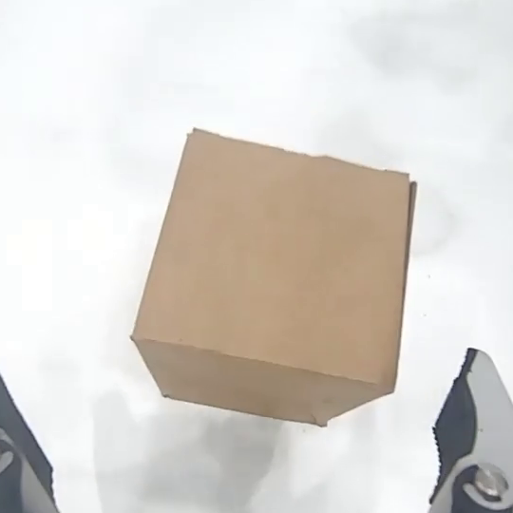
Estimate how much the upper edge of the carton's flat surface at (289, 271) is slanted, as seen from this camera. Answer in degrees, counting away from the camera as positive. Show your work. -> Normal (right, down, forward): [0.09, -0.45, -0.89]
Result: 25
